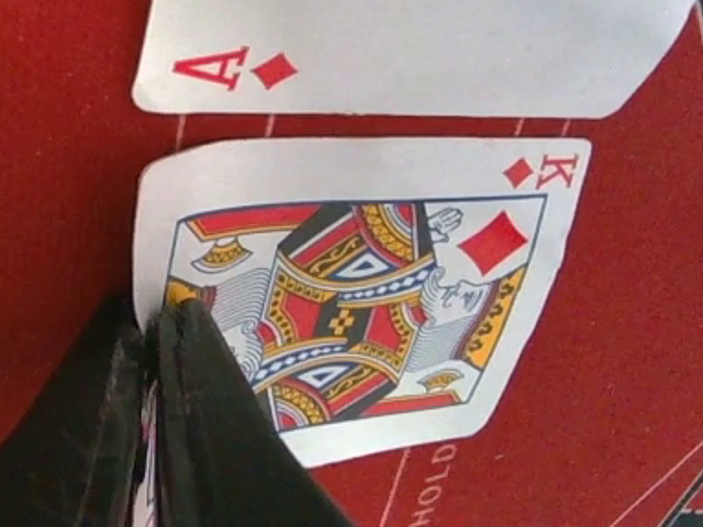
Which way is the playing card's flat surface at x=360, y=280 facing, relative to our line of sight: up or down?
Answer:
Down
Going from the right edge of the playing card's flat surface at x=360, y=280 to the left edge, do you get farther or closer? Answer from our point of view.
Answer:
Closer
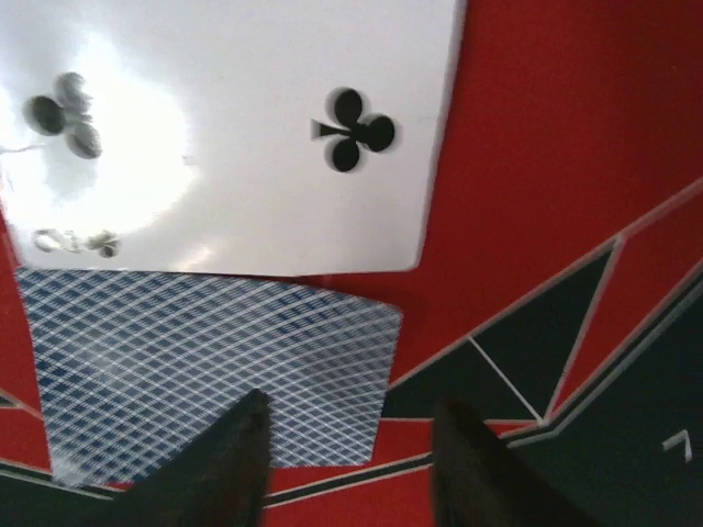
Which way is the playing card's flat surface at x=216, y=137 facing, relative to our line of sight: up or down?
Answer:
Down
